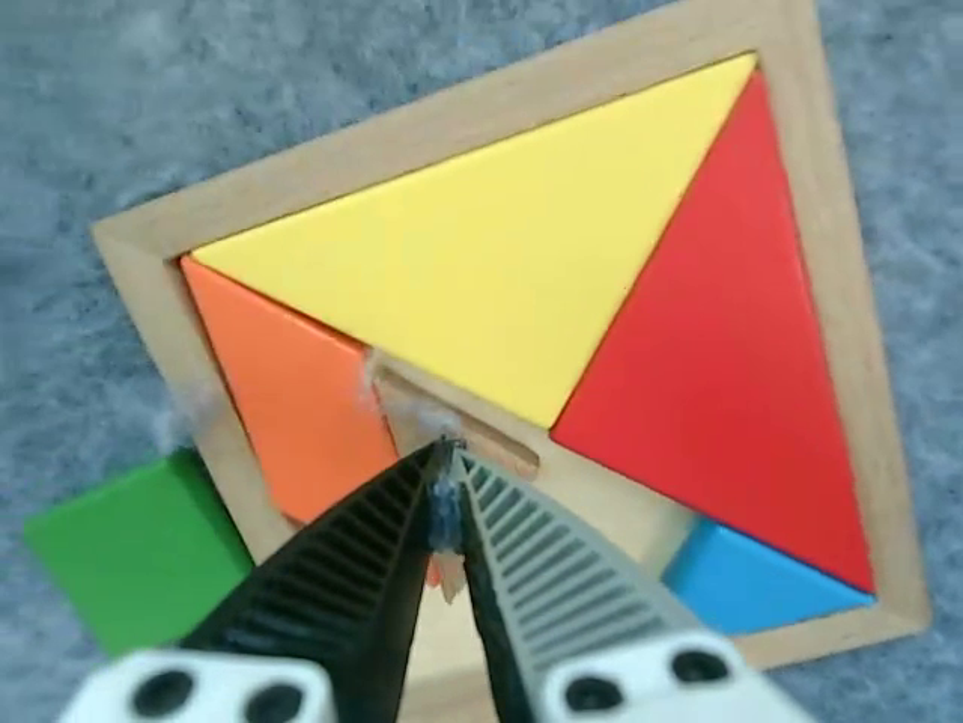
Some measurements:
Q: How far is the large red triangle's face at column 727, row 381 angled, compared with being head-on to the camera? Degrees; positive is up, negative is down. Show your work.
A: Normal (right, down, forward): (-0.03, 0.28, -0.96)
Result: -19
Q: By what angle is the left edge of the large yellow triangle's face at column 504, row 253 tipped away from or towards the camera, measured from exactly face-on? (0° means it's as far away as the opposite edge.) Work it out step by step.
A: Normal (right, down, forward): (-0.06, 0.25, -0.97)
Result: Away by 1 degree
